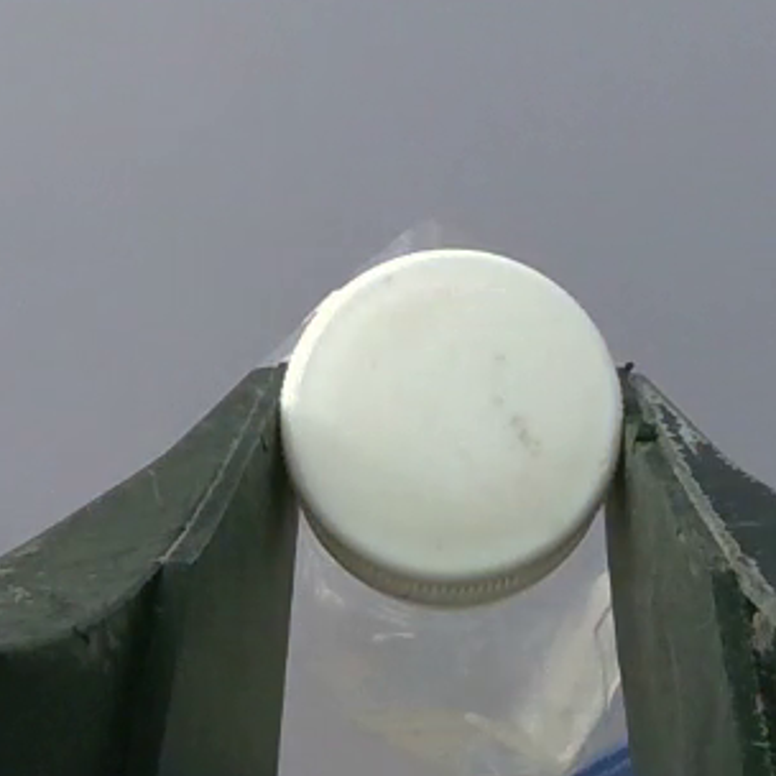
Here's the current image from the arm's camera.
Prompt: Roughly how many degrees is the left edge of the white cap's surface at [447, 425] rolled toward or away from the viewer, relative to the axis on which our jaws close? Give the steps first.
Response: Normal (right, down, forward): (-0.07, -0.22, -0.97)
Line between the fingertips: (1.00, 0.00, -0.06)
Result: 0 degrees

